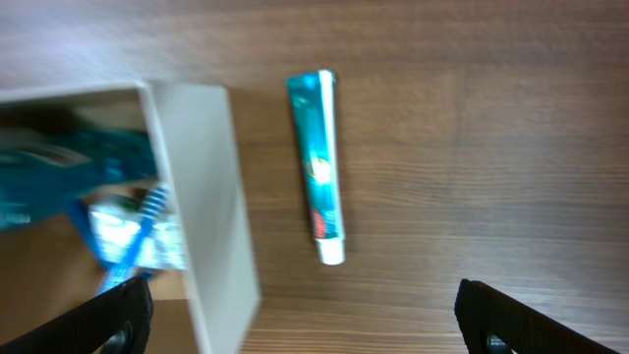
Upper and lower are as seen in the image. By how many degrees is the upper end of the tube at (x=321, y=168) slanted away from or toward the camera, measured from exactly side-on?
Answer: Toward by 6 degrees
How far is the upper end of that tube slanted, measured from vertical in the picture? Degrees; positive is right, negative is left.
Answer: -7
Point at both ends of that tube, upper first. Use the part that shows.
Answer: (x=309, y=71) and (x=332, y=265)
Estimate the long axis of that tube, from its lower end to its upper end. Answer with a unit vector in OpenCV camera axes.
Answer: (-0.12, -0.99, -0.11)
